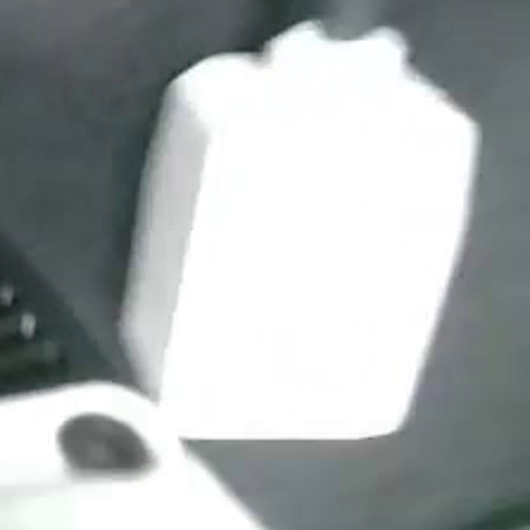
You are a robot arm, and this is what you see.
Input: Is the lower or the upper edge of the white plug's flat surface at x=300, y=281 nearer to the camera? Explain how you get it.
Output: Normal (right, down, forward): [0.33, 0.58, -0.74]
Result: Upper.
